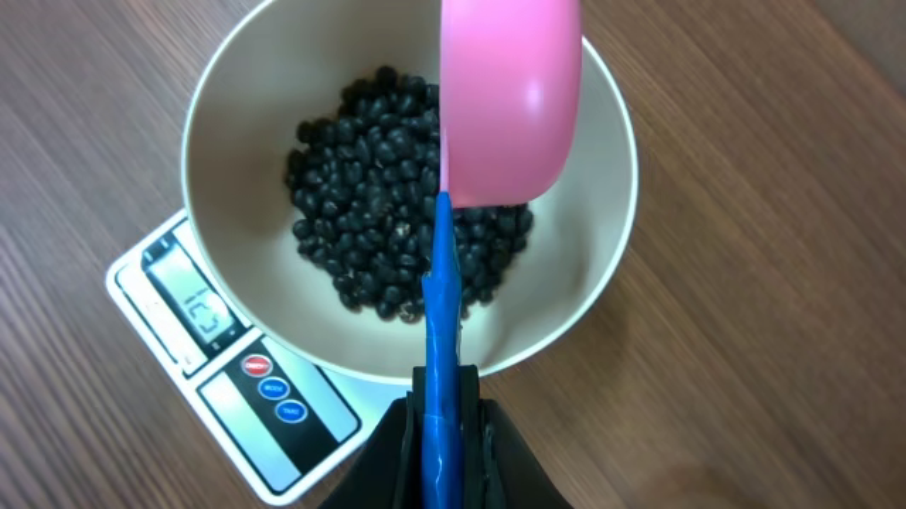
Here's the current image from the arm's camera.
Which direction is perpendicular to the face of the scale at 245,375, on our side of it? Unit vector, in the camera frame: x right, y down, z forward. [0.00, -0.12, -0.99]
